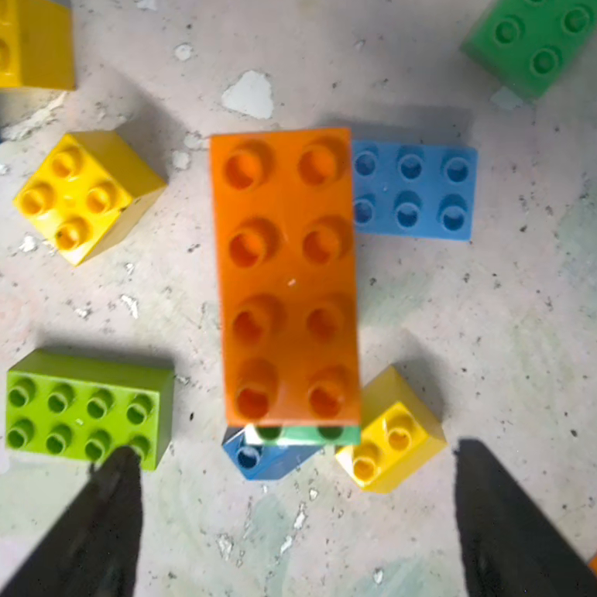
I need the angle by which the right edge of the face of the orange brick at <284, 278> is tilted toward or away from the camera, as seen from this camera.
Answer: 3 degrees toward.
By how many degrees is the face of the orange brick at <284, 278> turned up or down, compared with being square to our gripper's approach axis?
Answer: 25 degrees up.
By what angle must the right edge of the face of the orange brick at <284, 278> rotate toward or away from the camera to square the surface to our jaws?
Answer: Turn it 3 degrees away from the camera.
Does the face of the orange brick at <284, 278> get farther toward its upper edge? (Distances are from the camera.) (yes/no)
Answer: No.
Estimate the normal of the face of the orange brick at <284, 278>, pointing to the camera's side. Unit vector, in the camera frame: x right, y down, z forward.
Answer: x=-0.03, y=0.26, z=-0.97
